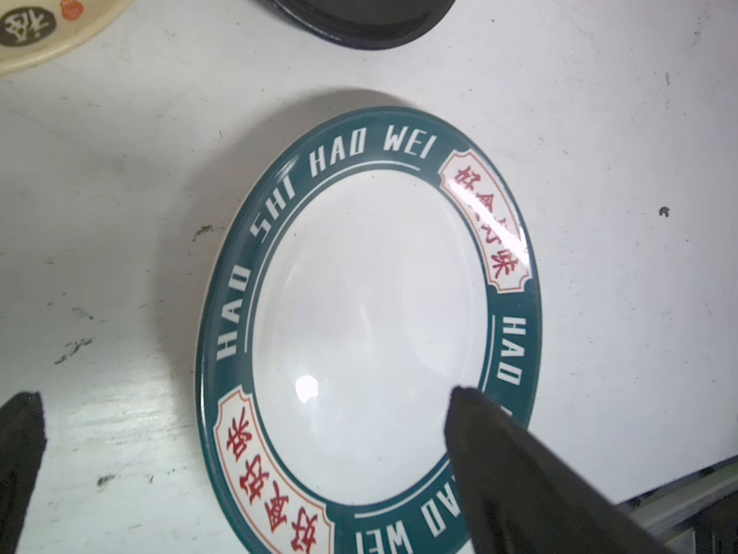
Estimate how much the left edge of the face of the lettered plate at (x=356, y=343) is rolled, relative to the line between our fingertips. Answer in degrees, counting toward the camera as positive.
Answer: 25
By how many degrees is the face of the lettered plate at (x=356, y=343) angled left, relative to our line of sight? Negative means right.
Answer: -40
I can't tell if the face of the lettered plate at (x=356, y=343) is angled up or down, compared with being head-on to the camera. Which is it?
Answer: down
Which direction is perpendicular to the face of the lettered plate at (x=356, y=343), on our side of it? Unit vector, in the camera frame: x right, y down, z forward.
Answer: [0.66, 0.14, -0.74]
